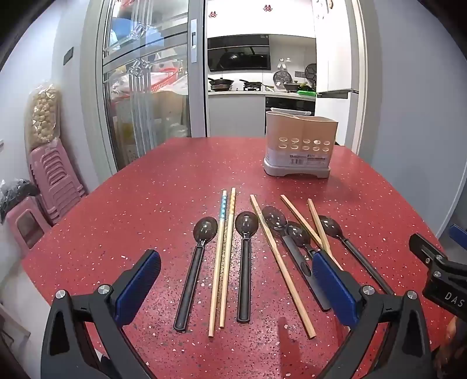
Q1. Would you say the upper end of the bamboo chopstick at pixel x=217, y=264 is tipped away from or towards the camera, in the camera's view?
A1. Away from the camera

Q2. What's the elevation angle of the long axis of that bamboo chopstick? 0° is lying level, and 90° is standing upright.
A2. 2°

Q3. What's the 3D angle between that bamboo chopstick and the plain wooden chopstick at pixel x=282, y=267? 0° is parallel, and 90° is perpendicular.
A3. 11°

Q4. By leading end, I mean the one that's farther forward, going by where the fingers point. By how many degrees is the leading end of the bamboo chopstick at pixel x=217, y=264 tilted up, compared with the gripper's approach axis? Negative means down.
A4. 18

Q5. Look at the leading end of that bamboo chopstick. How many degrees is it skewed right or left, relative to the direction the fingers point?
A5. Right by 1°

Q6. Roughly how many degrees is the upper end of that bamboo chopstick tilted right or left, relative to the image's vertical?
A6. Right by 6°

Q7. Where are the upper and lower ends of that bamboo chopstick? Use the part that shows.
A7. x=225, y=190 and x=211, y=337

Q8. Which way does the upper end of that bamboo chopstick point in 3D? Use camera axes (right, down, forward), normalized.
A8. (0.02, -0.50, 0.87)

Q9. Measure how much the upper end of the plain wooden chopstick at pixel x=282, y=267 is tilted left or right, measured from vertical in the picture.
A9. Left by 24°

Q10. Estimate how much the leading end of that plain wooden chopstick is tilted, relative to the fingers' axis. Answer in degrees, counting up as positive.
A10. 16

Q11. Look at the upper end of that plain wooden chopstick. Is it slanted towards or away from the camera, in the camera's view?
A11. Away from the camera

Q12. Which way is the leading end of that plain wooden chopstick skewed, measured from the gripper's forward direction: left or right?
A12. Left

